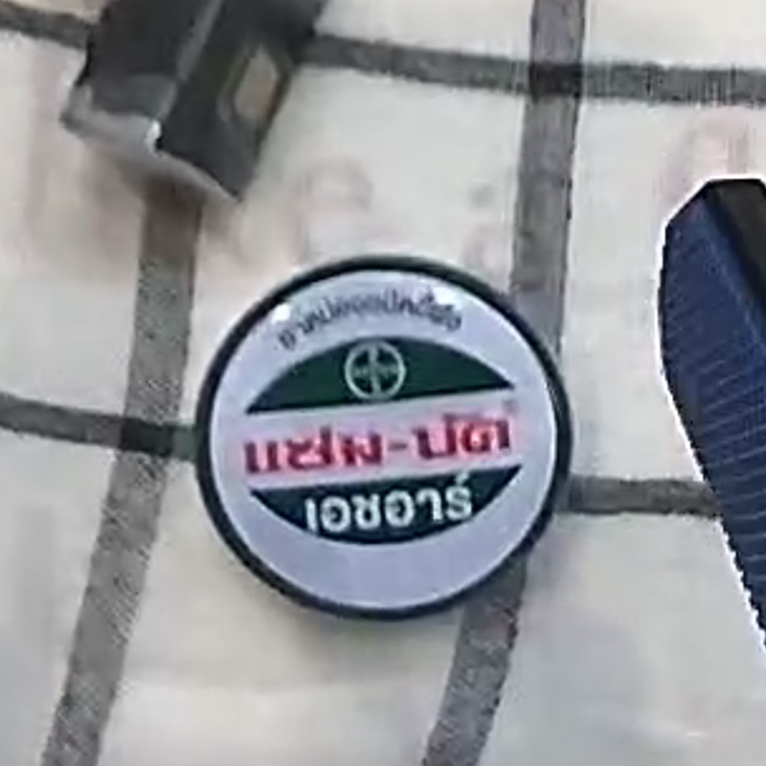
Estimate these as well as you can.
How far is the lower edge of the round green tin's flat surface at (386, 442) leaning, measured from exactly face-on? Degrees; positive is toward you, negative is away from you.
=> -2
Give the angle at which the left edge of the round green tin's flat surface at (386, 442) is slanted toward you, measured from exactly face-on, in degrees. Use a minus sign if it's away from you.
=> -2
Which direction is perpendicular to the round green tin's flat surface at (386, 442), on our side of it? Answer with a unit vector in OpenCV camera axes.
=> x=-0.04, y=-0.01, z=-1.00
